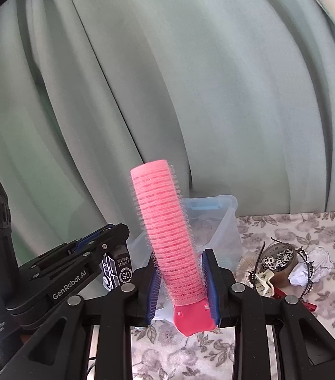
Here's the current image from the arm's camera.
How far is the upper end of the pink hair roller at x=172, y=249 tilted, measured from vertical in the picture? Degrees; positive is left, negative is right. 17
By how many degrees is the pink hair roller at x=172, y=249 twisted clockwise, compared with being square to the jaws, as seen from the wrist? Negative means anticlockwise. -16
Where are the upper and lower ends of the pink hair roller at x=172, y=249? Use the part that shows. x=148, y=162 and x=200, y=333
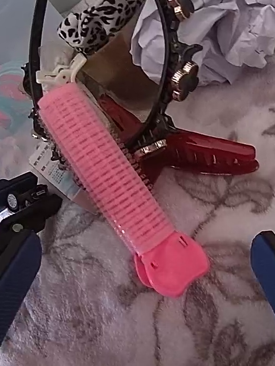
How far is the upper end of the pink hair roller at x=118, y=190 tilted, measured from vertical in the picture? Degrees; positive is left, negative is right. 35
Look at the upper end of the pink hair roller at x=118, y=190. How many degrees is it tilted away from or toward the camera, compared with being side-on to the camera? 1 degree toward the camera
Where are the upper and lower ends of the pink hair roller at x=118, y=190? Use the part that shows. x=51, y=90 and x=189, y=288
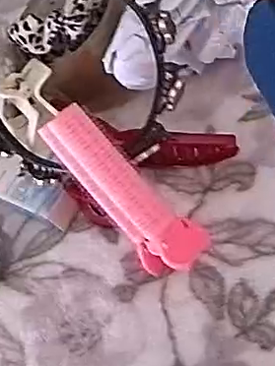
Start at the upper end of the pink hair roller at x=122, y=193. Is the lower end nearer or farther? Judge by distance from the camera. farther
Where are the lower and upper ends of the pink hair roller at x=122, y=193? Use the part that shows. x=189, y=268 and x=56, y=115
